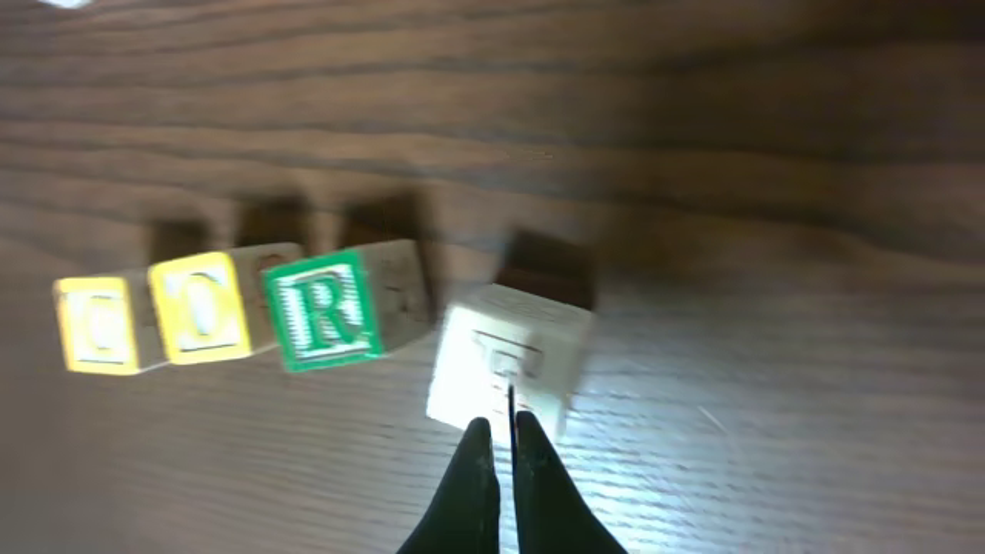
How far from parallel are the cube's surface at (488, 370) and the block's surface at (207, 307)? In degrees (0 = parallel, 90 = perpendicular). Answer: 1 deg
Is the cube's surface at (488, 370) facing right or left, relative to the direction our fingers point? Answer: Left
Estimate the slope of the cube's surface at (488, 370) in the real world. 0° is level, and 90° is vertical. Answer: 1 deg
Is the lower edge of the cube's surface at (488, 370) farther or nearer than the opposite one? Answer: Farther
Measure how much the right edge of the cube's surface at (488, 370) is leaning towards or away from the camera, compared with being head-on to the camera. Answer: 18 deg towards the camera
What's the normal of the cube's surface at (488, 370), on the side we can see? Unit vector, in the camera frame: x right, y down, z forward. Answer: x=-0.29, y=0.11, z=-0.95
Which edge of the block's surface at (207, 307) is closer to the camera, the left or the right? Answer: The right edge
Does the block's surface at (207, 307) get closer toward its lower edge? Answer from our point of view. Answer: No
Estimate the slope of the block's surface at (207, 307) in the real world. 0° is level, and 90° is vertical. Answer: 1 deg
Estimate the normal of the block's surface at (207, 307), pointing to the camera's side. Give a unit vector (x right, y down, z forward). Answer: x=-0.30, y=0.11, z=-0.95
